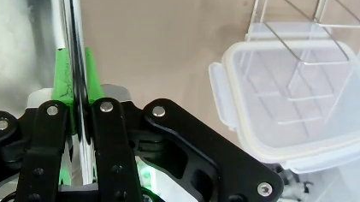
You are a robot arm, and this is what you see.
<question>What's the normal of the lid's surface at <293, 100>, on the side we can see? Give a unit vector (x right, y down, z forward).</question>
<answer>[0.27, -0.56, -0.78]</answer>
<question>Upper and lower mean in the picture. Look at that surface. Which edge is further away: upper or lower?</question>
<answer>Upper</answer>
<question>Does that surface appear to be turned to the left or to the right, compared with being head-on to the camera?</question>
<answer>Right</answer>
